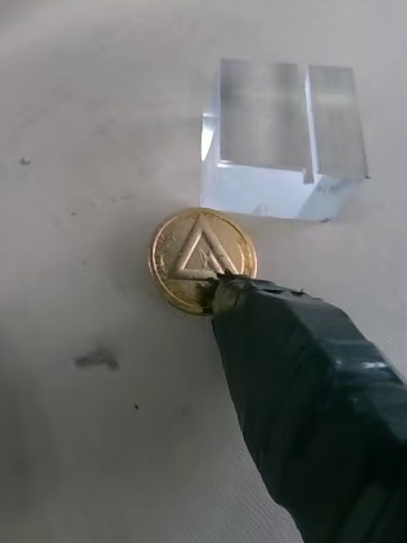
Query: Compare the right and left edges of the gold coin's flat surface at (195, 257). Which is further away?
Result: right
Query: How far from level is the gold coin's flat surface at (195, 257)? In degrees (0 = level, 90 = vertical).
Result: 2 deg
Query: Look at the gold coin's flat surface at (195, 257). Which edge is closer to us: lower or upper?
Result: lower
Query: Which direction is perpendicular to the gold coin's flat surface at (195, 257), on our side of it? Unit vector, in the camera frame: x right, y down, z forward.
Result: [0.24, -0.39, -0.89]
